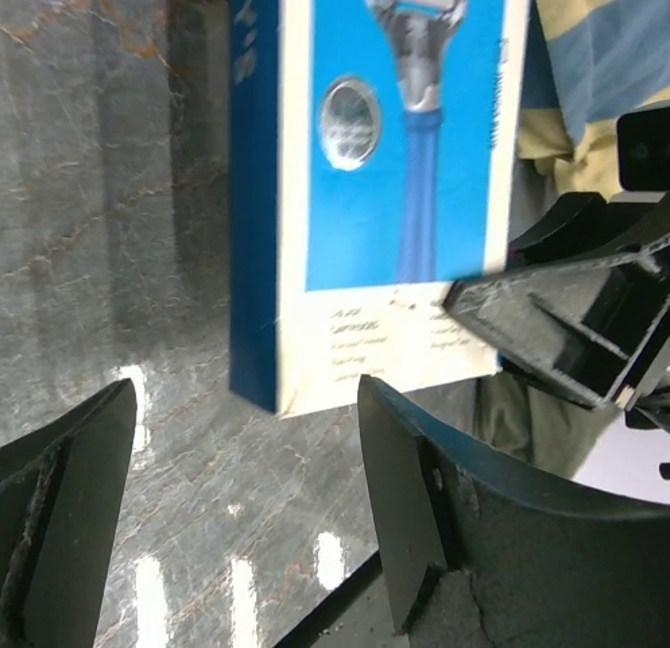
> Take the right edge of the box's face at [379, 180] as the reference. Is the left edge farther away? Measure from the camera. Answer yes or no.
No.
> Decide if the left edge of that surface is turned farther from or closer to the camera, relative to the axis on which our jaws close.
Closer to the camera.
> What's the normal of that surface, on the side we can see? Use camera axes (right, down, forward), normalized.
[0.61, 0.15, -0.78]
